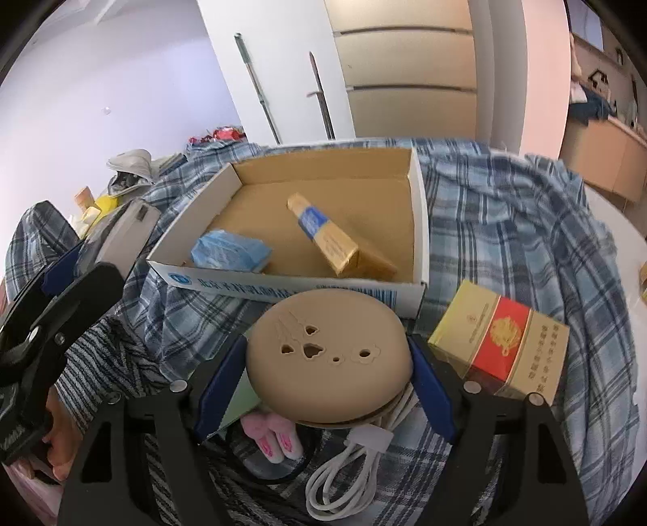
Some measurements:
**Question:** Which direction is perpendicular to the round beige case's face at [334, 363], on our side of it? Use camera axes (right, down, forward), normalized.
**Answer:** x=-0.06, y=-0.81, z=-0.58

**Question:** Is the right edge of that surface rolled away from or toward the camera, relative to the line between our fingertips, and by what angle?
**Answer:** Toward by 4 degrees

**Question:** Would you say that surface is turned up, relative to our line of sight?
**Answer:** Yes

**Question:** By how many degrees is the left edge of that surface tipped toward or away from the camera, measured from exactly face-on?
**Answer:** Away by 2 degrees

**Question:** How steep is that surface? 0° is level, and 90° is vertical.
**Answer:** 15 degrees

